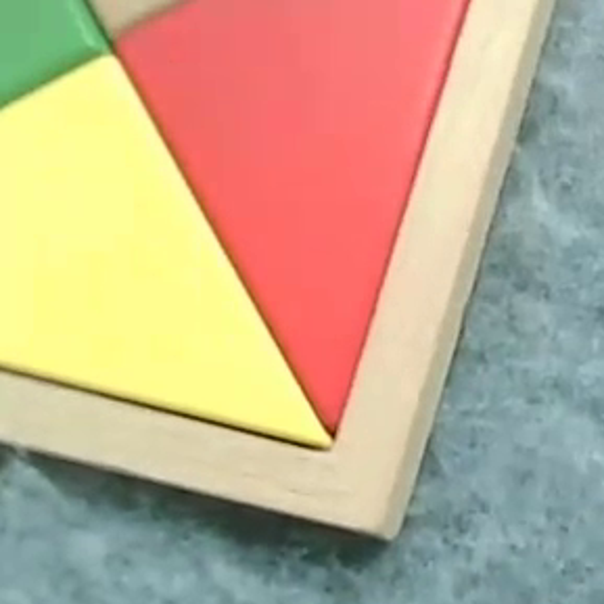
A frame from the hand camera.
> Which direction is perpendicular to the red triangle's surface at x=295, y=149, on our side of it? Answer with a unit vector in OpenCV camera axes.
(-0.33, -0.33, -0.89)
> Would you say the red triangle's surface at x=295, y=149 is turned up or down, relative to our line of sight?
up
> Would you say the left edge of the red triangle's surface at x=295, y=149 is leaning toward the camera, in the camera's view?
no
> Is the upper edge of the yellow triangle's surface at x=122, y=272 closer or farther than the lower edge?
farther
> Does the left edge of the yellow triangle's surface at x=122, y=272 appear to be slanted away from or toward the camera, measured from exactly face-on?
away from the camera
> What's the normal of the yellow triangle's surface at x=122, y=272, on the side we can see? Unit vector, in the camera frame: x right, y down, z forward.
(-0.35, -0.32, -0.88)
